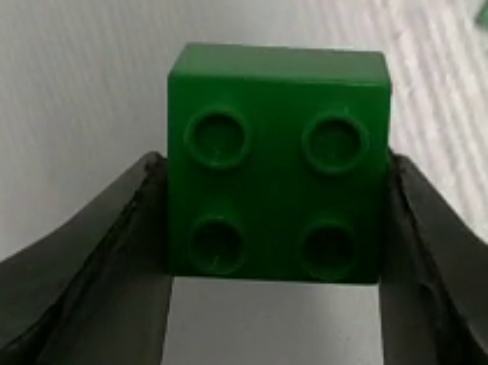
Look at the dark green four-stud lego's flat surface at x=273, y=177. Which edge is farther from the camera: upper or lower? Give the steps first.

Normal (right, down, forward): x=-0.12, y=0.32, z=-0.94
Result: Lower.

